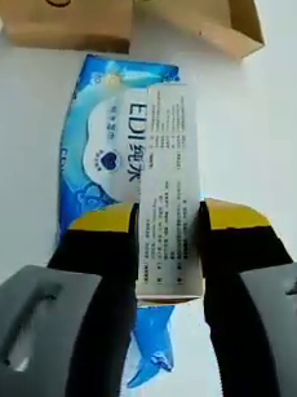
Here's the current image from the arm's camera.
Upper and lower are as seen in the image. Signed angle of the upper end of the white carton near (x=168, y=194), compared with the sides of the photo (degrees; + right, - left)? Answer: 2
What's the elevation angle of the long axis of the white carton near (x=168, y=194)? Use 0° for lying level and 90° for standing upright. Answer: 17 deg
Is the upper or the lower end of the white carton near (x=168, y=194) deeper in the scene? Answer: the upper end
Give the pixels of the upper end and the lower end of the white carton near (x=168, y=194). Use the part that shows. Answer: (x=171, y=82) and (x=165, y=303)
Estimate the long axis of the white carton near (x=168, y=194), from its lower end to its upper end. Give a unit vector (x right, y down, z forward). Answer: x=0.07, y=-0.92, z=0.38
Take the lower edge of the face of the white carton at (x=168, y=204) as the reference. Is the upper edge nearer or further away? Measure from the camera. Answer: further away
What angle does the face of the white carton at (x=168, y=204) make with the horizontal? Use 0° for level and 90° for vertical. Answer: 19 deg
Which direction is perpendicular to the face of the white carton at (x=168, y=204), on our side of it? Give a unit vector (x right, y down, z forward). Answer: x=-0.04, y=-0.39, z=-0.92
